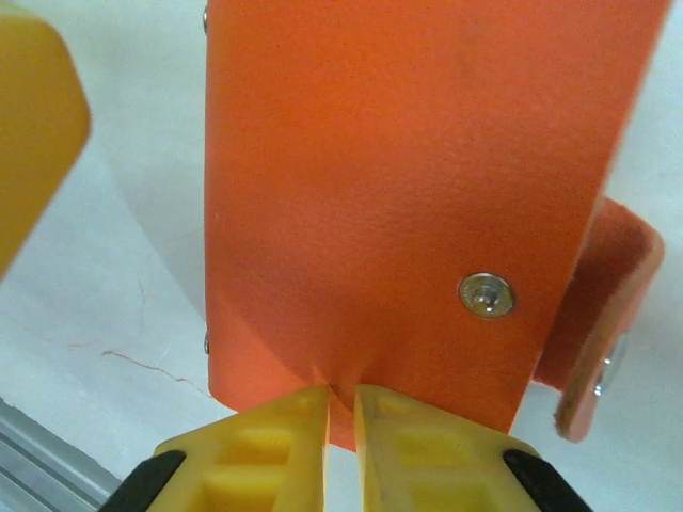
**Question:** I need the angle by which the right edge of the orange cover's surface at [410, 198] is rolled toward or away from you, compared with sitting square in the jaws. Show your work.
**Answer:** Normal (right, down, forward): [-0.40, 0.35, -0.85]
Line between the fingertips: [1.00, 0.01, 0.00]
Result: 23 degrees toward

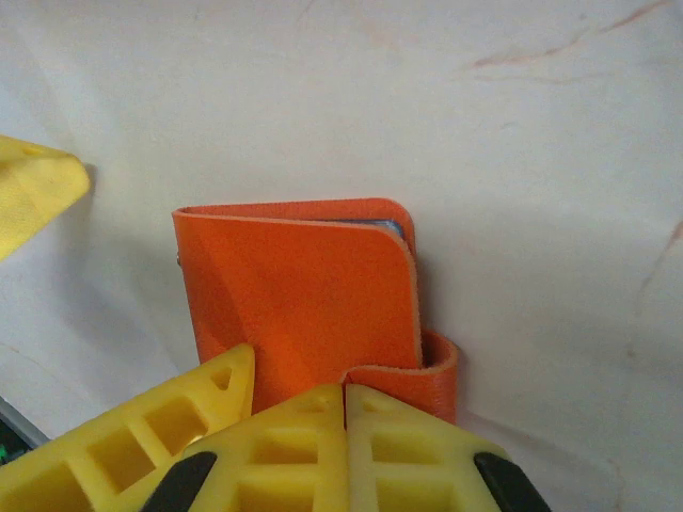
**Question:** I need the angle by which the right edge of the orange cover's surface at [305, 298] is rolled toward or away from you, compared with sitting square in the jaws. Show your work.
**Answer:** Normal (right, down, forward): [-0.55, 0.27, -0.79]
Line between the fingertips: [1.00, 0.01, 0.00]
Result: 33 degrees toward

